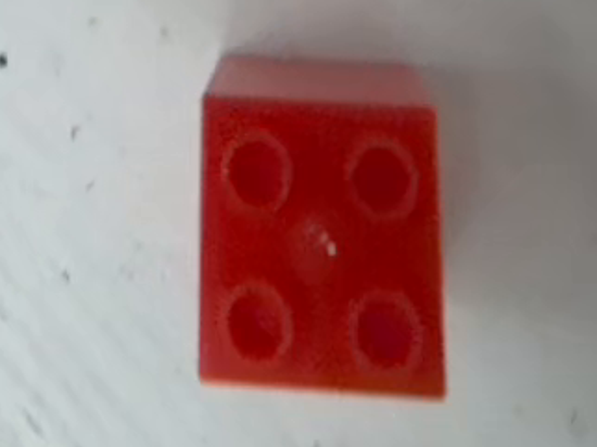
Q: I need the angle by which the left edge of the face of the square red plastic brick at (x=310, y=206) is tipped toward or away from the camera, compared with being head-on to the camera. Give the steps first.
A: Normal (right, down, forward): (0.07, 0.25, -0.97)
Result: toward by 4°
